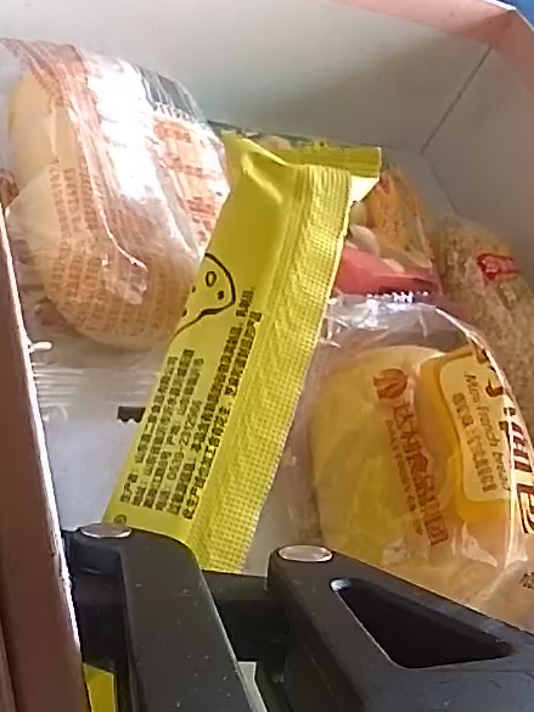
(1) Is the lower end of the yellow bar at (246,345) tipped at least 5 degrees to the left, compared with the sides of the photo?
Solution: Yes
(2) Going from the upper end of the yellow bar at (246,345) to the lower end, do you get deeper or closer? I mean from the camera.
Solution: Closer
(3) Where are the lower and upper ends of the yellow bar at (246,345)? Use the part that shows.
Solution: (170,557) and (309,129)
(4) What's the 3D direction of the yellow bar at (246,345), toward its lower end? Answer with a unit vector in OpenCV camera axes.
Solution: (-0.29, 0.90, -0.34)
